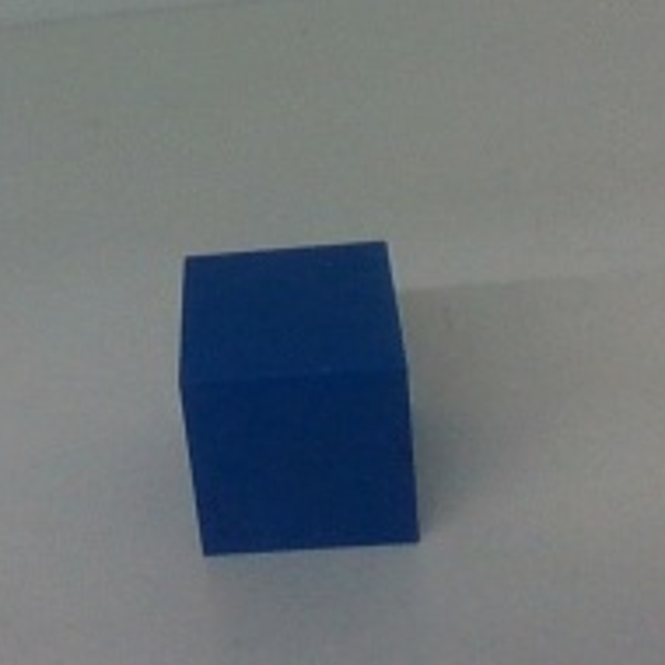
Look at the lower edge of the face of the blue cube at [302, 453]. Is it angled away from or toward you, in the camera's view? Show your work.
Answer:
Normal (right, down, forward): x=0.06, y=0.68, z=-0.73
Result: away
